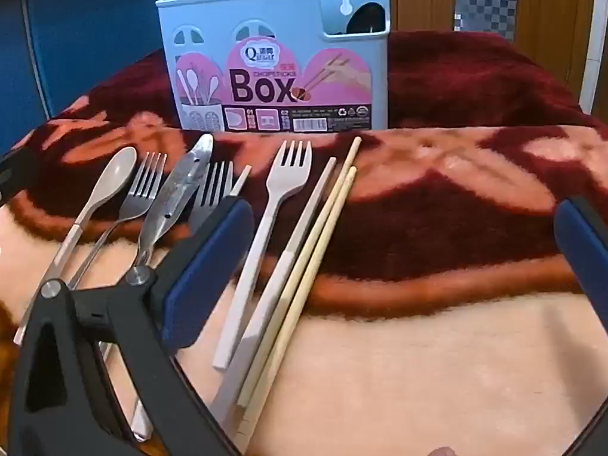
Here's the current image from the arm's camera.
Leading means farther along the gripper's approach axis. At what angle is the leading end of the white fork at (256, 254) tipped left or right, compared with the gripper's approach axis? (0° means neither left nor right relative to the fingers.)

left by 2°

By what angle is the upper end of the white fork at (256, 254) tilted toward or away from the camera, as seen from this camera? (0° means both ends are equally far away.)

away by 44°

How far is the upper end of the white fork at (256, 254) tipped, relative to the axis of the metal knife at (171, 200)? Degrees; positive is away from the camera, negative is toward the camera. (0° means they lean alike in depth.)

0

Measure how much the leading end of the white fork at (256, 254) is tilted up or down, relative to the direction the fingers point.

up by 8°

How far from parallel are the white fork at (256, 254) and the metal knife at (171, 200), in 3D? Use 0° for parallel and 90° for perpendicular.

4°

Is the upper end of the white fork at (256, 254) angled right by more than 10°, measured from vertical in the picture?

yep

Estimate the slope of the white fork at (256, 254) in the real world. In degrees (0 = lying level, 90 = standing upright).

0°

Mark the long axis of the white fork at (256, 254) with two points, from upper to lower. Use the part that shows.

(301, 138) and (219, 369)

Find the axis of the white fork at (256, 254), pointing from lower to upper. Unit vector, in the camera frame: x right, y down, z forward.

[0.19, -0.68, 0.70]

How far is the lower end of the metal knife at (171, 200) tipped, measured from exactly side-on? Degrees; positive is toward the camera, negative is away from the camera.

42

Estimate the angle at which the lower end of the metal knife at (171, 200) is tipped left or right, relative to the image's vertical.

left by 30°

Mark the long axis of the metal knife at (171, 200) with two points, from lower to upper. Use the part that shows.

(134, 266) and (212, 135)

